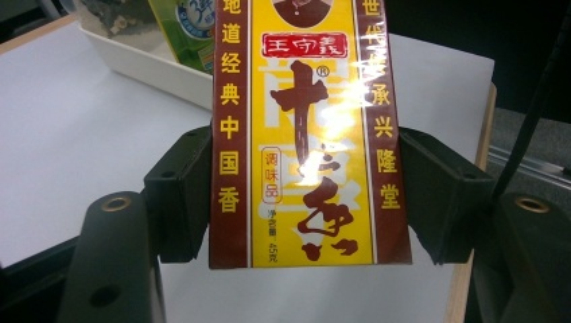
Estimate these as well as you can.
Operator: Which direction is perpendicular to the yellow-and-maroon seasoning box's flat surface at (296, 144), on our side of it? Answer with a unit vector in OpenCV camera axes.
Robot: (0.04, -0.22, -0.98)
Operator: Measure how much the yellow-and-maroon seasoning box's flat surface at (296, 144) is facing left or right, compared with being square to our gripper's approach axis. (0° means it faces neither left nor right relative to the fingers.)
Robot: Right by 3 degrees
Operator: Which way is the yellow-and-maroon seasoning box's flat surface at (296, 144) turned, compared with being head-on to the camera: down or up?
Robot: Up
